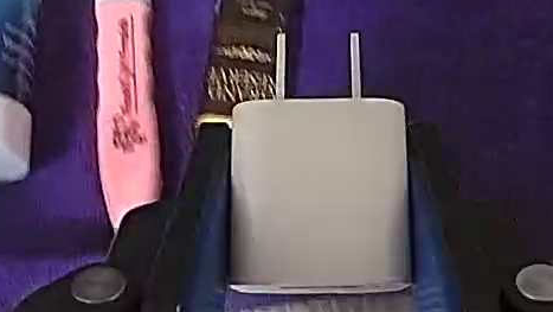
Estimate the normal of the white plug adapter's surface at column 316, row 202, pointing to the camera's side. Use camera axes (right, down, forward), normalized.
x=-0.05, y=-0.05, z=-1.00

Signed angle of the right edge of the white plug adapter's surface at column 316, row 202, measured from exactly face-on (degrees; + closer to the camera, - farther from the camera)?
0

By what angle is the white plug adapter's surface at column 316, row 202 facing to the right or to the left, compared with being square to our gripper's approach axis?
1 degree left

